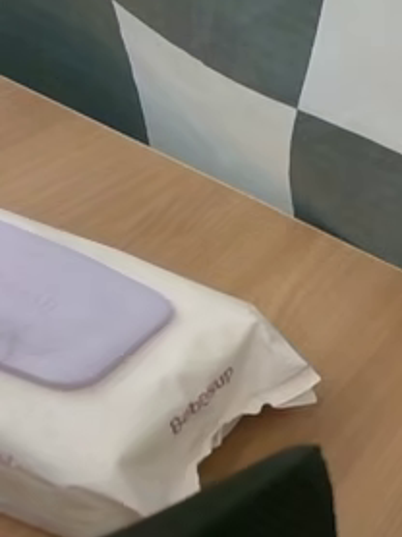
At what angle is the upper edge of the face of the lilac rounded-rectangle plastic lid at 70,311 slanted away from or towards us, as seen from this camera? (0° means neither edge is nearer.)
45° away.

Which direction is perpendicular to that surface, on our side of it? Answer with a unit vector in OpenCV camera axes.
[0.03, -0.74, -0.67]

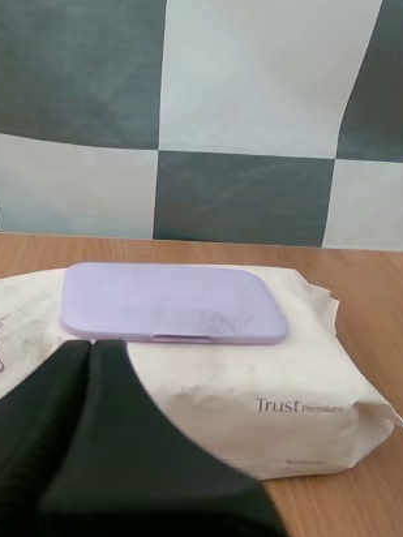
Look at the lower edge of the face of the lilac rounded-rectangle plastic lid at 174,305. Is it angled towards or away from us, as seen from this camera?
Towards.

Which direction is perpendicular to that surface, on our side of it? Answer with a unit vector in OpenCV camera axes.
[0.12, -0.86, -0.50]

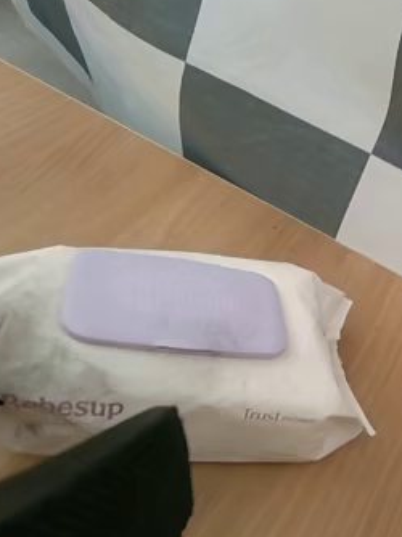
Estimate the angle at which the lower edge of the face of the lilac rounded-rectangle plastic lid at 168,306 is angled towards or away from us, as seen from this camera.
32° towards.

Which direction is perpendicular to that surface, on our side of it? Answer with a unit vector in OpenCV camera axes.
[0.15, -0.57, -0.81]

